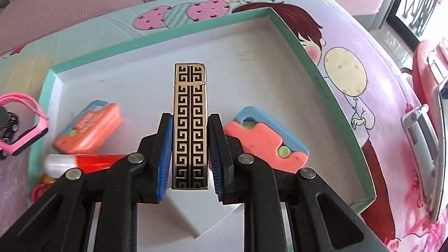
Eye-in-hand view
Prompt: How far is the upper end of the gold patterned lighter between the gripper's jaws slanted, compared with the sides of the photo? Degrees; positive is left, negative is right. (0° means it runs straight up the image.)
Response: 0

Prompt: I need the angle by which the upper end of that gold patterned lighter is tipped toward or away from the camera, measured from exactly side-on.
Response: 22° away from the camera

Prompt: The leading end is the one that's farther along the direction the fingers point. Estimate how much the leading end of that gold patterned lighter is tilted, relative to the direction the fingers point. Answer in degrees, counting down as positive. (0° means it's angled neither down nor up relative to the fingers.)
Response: -38

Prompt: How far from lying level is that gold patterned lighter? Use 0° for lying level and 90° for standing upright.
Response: 3°

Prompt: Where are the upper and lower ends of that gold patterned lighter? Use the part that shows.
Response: (190, 62) and (190, 190)

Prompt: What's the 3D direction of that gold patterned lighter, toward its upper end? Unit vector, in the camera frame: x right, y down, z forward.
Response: (-0.07, -0.94, 0.34)

